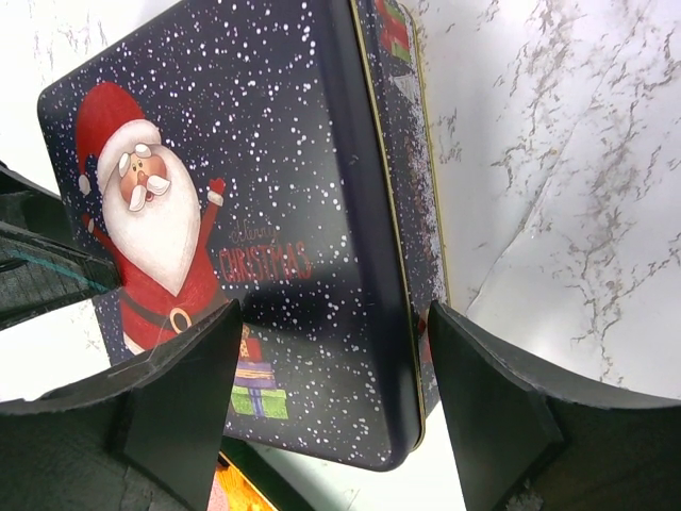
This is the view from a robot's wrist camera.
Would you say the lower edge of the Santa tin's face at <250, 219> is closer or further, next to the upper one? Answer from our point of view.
Further.
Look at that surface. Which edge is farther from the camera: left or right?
The left edge.
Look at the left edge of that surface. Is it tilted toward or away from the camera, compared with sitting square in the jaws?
Away from the camera.
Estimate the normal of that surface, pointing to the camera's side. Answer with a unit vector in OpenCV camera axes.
x=-0.51, y=0.22, z=-0.83
